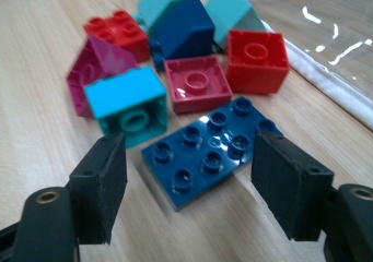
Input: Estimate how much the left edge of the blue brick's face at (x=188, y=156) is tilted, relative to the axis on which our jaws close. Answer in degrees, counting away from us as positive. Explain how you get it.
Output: Normal (right, down, forward): [0.10, -0.49, -0.87]
Line between the fingertips: [1.00, 0.01, 0.07]
Result: -2
